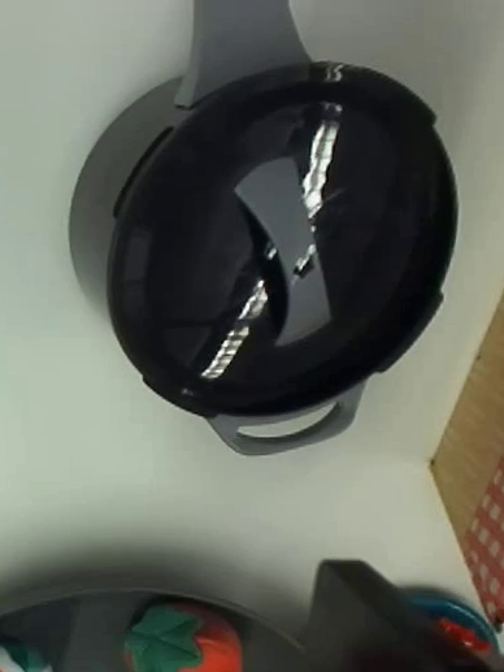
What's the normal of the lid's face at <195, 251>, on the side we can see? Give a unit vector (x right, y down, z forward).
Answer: x=0.41, y=0.33, z=-0.85
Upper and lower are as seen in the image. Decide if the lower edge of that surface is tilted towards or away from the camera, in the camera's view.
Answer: Away
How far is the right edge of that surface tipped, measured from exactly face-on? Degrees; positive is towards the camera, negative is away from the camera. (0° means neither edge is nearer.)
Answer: -22
